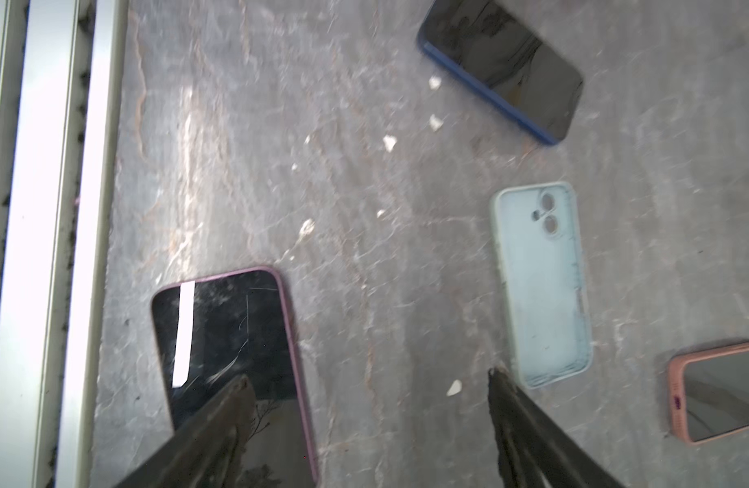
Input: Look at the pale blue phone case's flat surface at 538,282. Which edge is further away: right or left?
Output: Right.
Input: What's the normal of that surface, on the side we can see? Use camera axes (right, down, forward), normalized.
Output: [0.28, -0.01, -0.96]
